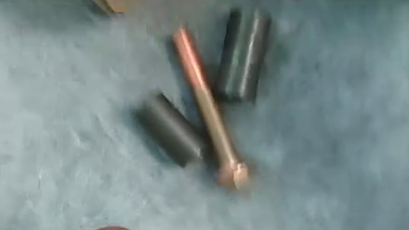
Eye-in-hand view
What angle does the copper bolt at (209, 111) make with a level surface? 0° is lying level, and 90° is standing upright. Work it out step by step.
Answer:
Ends: upper (177, 28); lower (240, 188)
Axis, lower to upper (right, down, forward): [-0.39, -0.91, 0.12]
Up: [0.00, -0.02, -1.00]
Result: 6 degrees
